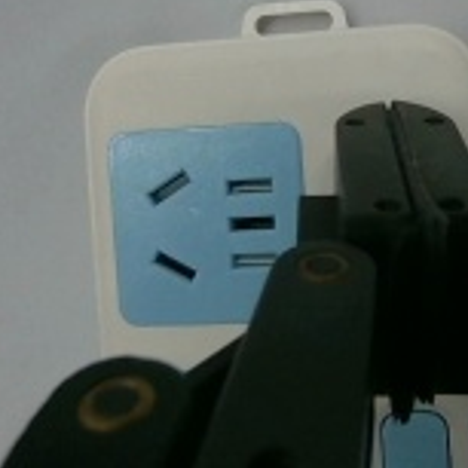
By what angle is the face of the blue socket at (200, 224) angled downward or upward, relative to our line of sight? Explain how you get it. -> Normal (right, down, forward): [-0.26, 0.18, -0.95]
Result: Downward by 10 degrees
